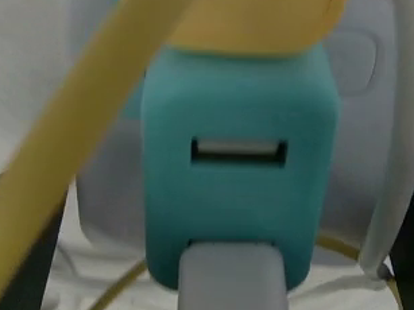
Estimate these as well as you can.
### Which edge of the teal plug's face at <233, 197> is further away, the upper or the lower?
the lower edge

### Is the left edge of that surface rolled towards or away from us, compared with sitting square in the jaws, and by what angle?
away from us by 1 deg

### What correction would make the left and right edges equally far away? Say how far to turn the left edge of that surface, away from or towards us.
0 deg

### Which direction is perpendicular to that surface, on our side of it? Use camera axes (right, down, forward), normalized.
x=-0.05, y=0.48, z=-0.87

